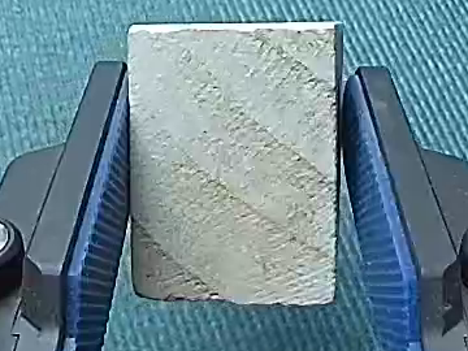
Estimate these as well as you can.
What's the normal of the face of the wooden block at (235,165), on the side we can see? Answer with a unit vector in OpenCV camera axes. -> x=-0.14, y=0.06, z=-0.99
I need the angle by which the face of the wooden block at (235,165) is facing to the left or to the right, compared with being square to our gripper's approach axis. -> Left by 10 degrees
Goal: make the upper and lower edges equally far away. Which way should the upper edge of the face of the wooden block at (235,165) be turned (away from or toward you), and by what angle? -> Turn it away from me by 3 degrees
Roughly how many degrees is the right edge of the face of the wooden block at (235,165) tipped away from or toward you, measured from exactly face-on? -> Toward by 8 degrees
